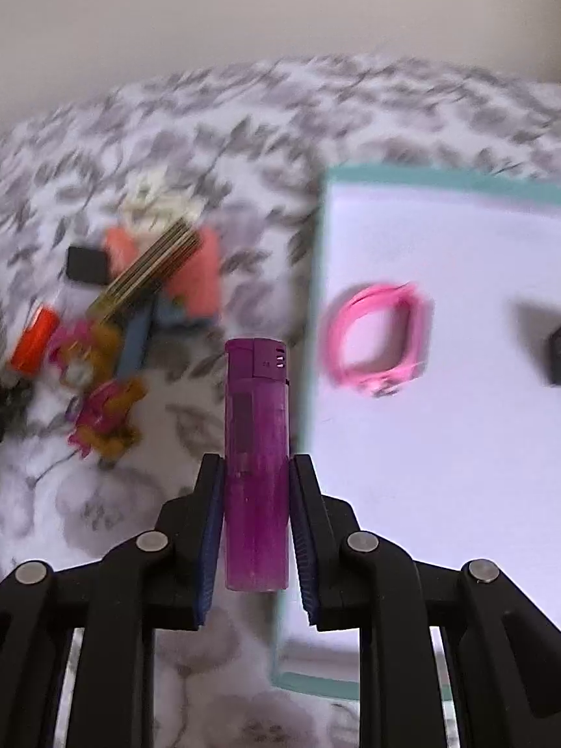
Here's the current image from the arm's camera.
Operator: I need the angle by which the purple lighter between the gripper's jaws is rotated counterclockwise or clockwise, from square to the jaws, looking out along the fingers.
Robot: 1 deg counterclockwise
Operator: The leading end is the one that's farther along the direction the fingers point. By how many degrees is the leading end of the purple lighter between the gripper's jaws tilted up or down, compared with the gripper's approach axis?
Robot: 56 deg up
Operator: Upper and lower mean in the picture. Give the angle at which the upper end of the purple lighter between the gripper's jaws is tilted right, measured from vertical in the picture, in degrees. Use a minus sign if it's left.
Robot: -1
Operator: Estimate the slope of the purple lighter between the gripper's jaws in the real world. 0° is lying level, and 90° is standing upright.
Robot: 4 deg
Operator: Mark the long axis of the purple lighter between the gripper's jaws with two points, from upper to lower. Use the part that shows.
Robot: (255,338) and (258,592)
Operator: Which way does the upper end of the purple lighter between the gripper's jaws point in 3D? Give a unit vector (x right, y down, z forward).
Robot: [-0.03, -0.95, 0.30]
